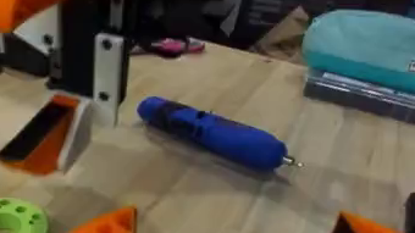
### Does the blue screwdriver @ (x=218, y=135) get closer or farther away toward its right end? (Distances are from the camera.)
closer

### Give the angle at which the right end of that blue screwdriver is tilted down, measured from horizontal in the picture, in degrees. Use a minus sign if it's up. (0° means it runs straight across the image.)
21

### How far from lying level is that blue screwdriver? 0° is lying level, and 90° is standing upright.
1°

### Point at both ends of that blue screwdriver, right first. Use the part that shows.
(x=301, y=167) and (x=139, y=104)

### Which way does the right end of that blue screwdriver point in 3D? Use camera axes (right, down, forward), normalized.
x=0.86, y=0.33, z=-0.38

